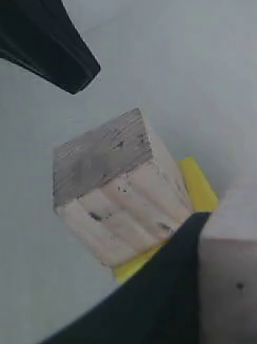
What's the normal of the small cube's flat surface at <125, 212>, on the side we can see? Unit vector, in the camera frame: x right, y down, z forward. x=0.19, y=0.54, z=-0.82
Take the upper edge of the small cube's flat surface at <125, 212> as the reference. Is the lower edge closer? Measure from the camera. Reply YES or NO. NO
